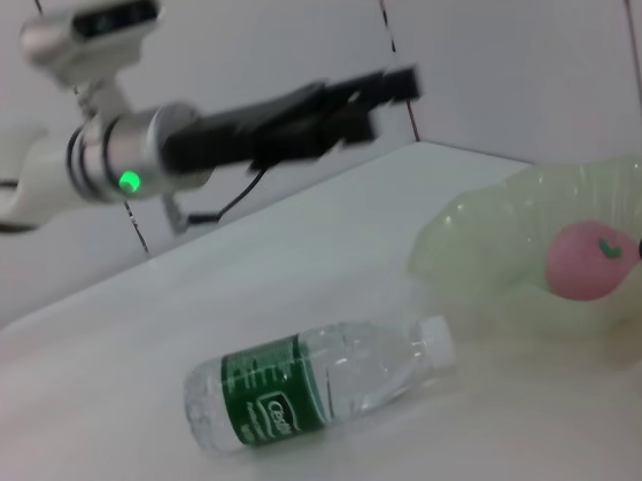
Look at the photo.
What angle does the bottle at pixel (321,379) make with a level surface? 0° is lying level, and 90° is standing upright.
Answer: 5°
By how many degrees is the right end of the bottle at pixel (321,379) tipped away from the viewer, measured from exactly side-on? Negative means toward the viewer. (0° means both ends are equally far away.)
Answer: 2
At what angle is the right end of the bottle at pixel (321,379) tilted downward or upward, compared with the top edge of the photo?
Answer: upward by 17°
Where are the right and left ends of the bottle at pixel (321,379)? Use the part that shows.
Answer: (452,340) and (187,419)
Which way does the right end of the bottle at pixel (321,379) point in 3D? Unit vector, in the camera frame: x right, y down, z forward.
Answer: x=0.96, y=-0.27, z=0.08
